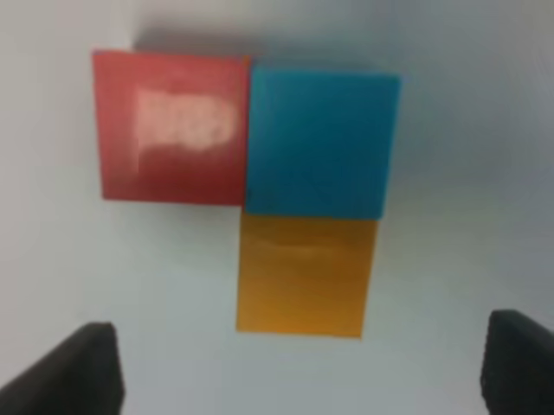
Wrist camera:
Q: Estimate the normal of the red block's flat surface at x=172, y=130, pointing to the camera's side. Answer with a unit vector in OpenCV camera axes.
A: [-0.01, 0.28, -0.96]
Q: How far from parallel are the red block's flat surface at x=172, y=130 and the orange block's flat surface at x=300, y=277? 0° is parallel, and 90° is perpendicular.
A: 2 deg
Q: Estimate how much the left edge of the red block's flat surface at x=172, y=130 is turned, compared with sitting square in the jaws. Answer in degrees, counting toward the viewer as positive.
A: -1
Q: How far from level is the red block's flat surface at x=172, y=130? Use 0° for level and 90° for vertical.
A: 2 deg
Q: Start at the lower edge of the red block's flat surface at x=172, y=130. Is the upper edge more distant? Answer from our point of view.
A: No
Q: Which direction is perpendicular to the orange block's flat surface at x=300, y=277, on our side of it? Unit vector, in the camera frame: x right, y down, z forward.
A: [-0.01, 0.31, -0.95]
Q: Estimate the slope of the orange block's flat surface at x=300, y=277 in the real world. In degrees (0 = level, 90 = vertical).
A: 0 deg
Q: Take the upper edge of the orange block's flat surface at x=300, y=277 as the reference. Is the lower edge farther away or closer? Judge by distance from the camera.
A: Farther away
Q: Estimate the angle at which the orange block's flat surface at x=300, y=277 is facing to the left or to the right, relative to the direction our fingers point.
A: 1 deg left
